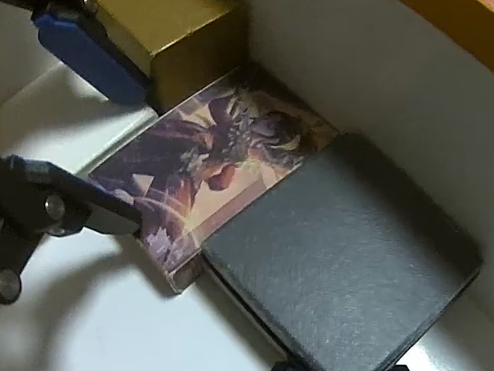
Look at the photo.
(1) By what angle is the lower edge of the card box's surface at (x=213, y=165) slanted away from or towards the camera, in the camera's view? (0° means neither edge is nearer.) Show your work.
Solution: Normal (right, down, forward): [-0.04, -0.46, -0.89]
Result: 30° towards the camera
